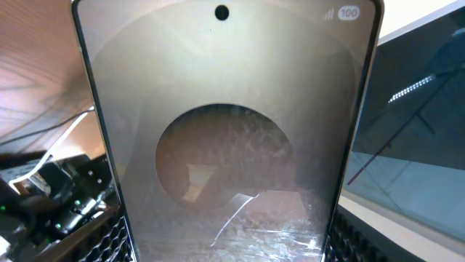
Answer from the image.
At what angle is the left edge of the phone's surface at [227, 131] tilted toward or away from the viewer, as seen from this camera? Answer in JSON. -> {"direction": "away", "degrees": 3}
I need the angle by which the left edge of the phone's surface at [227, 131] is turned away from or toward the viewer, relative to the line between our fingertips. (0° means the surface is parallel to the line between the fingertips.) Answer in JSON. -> {"direction": "away", "degrees": 1}
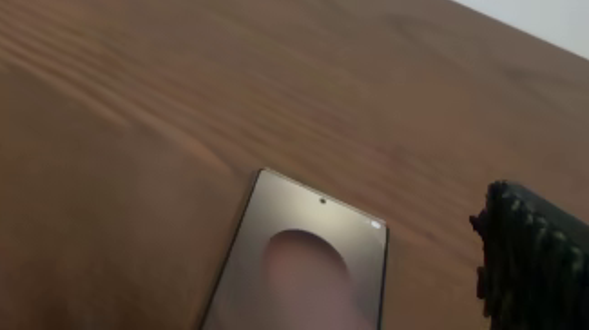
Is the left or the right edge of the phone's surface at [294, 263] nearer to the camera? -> left
